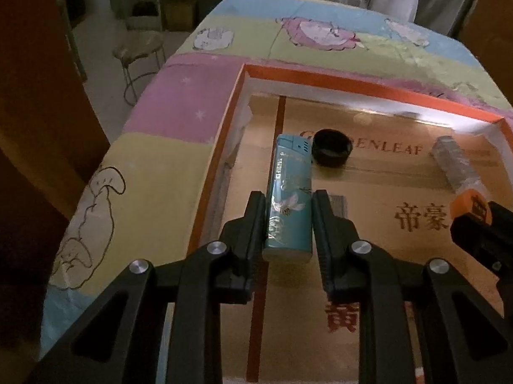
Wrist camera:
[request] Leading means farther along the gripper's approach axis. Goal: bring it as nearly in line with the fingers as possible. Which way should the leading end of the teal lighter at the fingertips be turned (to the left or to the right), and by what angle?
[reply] Turn it 5 degrees left.
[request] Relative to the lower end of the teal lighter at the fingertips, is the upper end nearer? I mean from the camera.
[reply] No.
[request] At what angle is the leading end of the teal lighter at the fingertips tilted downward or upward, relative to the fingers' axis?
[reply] 23 degrees up.
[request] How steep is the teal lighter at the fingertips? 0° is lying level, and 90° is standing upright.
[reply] 7 degrees.
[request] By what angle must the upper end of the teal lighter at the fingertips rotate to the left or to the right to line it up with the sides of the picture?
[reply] Turn it 5 degrees left.
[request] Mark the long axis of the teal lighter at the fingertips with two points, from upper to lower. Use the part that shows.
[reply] (295,135) and (284,262)
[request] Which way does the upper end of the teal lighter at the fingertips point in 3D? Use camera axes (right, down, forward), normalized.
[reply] (0.16, -0.78, 0.61)
